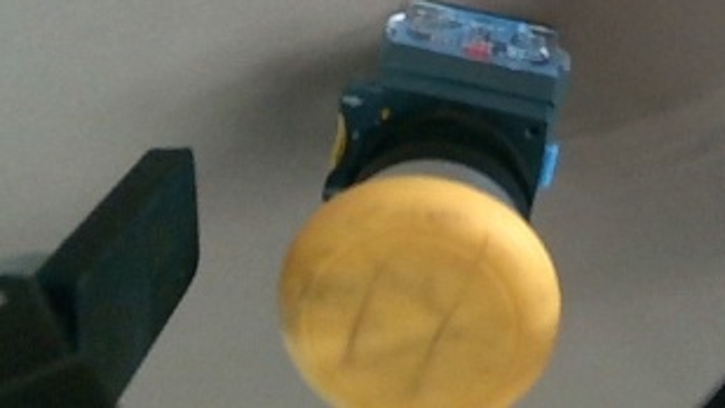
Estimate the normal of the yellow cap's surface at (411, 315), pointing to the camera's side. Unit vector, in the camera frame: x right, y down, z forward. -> [-0.16, 0.49, -0.86]
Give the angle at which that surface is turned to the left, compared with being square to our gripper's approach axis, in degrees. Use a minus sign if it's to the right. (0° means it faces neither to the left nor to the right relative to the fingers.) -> 0
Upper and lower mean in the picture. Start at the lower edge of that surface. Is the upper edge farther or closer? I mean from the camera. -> closer
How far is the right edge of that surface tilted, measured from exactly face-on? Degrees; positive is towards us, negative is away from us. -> 7
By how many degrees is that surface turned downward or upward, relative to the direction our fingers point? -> down by 2°
